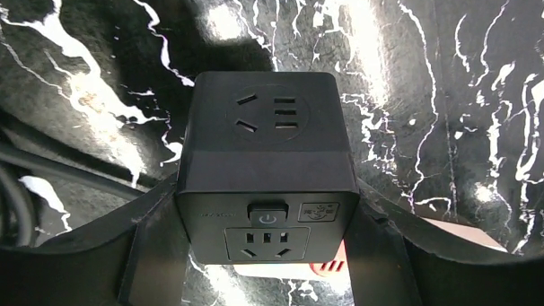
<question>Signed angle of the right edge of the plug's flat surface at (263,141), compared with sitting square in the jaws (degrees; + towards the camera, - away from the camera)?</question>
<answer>-2</answer>
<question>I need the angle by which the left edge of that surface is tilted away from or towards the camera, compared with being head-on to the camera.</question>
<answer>Towards by 1 deg</answer>
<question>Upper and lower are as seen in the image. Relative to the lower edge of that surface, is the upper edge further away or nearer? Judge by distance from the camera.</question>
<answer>Further away</answer>
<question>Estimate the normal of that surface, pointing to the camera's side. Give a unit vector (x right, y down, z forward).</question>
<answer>(0.03, -0.59, -0.81)</answer>
